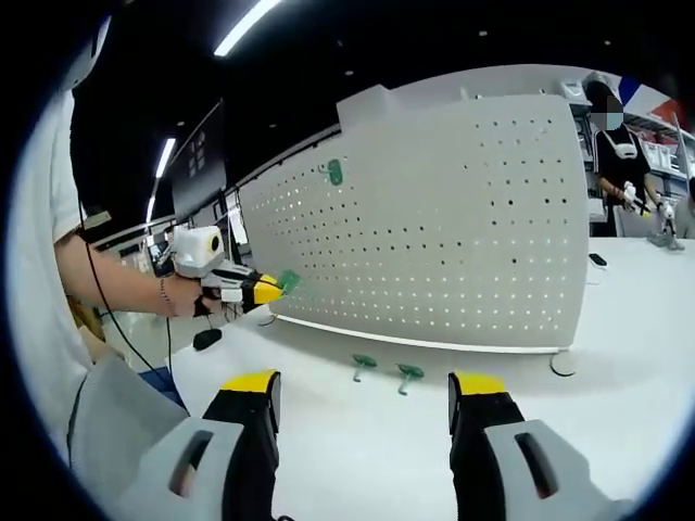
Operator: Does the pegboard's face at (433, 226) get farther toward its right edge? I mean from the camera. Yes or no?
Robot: No.
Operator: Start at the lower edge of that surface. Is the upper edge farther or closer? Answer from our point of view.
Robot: Closer.
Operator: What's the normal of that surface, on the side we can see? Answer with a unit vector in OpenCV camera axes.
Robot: [-0.57, 0.30, -0.76]
